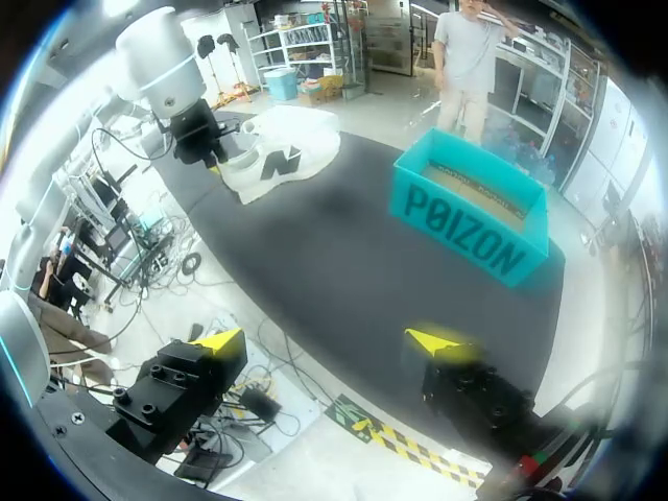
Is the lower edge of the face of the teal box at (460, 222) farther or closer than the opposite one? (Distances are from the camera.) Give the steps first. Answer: Normal (right, down, forward): (-0.65, 0.67, -0.36)
Result: farther
